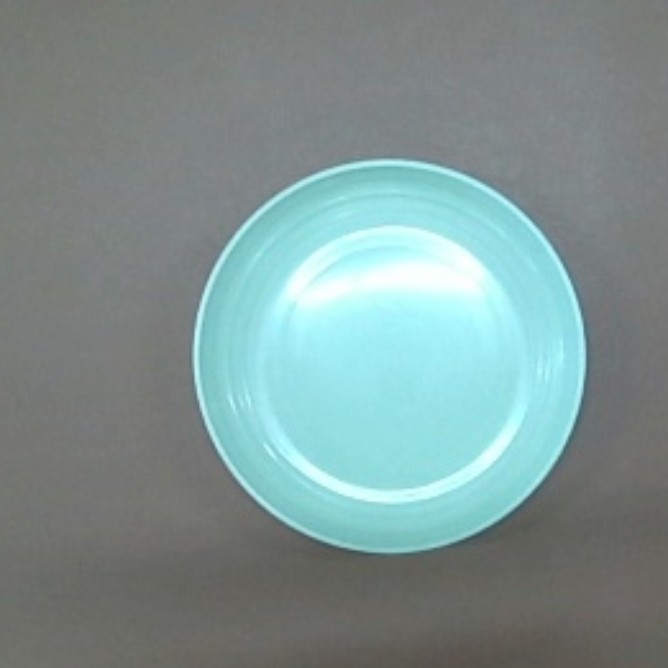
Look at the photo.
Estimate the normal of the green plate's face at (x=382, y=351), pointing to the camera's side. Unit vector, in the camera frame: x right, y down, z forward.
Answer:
(-0.07, -0.02, -1.00)
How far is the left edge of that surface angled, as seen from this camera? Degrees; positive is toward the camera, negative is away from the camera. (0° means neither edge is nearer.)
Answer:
-1
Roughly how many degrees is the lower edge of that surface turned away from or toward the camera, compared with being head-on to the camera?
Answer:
0 degrees
